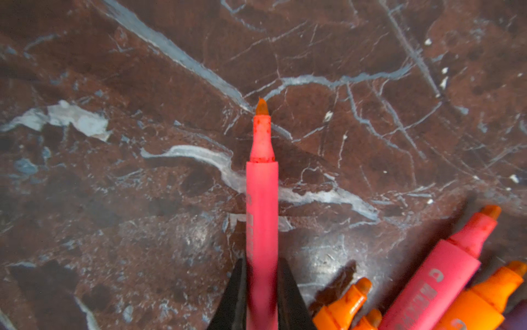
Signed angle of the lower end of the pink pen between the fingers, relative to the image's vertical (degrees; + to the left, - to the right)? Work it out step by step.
Ends: lower (263,329); upper (262,98)
Result: 0
